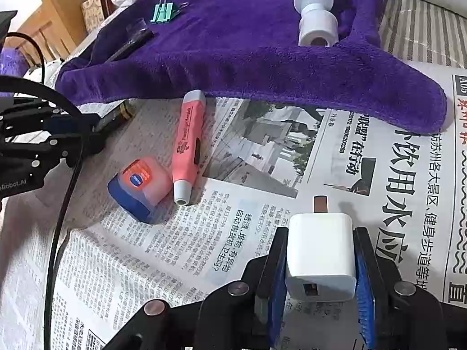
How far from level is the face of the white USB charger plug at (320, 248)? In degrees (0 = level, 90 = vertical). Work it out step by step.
Normal (right, down, forward): (-0.32, -0.65, -0.69)
Up: (-0.32, -0.51, -0.80)
Result: 10 degrees
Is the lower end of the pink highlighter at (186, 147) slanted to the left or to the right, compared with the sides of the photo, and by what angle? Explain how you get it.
Ends: lower (182, 205); upper (195, 89)
Result: to the left by 6 degrees
